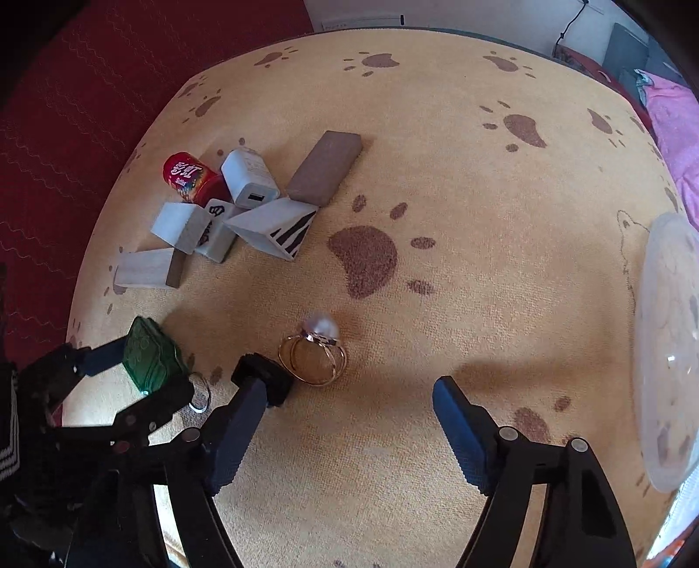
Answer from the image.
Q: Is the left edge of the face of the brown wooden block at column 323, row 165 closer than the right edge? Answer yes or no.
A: No.
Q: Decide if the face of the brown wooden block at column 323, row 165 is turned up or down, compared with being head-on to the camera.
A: Up.
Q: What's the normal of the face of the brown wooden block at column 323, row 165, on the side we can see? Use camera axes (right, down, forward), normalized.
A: x=-0.17, y=-0.28, z=-0.95
